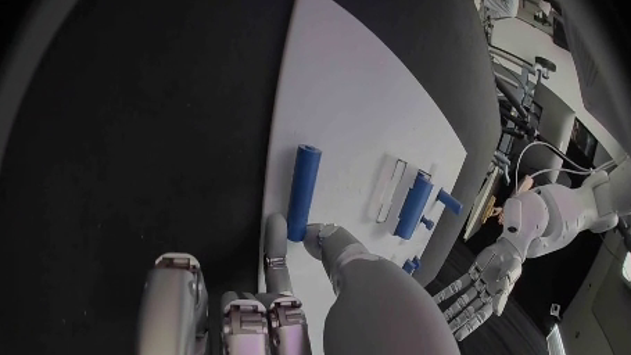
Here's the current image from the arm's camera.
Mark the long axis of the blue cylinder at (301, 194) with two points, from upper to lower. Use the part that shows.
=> (310, 146) and (293, 241)
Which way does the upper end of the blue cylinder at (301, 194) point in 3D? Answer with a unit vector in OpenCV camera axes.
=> (0.24, -0.93, -0.29)
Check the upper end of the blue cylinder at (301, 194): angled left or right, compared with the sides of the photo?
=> right
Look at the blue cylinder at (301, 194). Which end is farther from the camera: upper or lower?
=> the lower end
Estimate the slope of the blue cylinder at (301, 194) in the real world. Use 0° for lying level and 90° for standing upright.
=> 2 degrees
